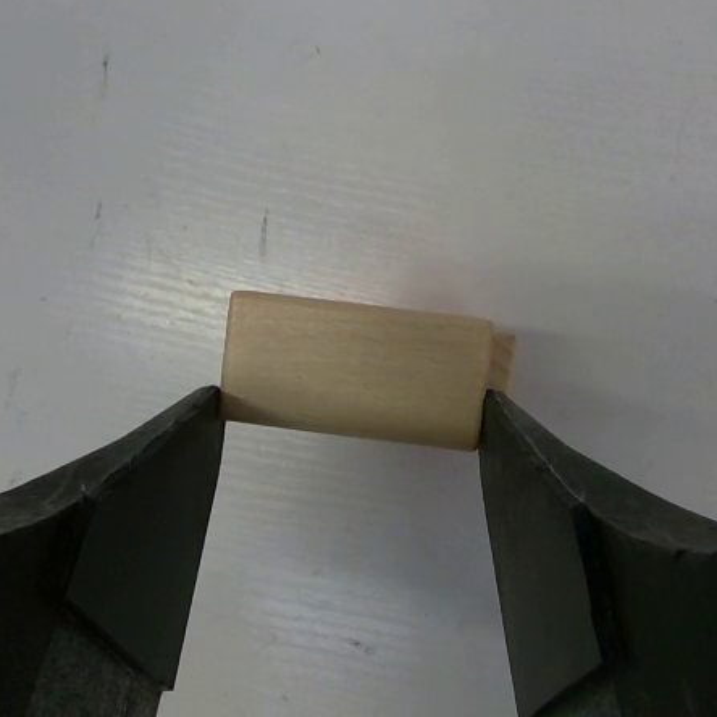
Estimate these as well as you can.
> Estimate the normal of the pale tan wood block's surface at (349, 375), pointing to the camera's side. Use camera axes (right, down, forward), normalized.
(-0.09, 0.09, -0.99)
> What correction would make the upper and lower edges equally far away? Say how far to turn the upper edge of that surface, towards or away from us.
Turn it away from us by 7 deg.
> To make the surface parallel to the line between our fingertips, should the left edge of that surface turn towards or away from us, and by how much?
Turn it towards us by 3 deg.
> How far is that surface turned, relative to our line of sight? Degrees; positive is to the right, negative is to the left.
-6
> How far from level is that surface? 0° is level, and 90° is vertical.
3 deg.
